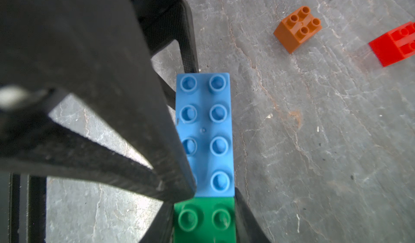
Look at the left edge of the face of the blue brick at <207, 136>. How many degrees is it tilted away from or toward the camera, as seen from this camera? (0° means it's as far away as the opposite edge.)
0 degrees
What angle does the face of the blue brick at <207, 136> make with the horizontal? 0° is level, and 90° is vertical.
3 degrees
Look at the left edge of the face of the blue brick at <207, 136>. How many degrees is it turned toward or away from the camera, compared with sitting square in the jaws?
2 degrees away
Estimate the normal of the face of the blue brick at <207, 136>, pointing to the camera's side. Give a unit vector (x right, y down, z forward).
(-0.01, -0.15, -0.99)
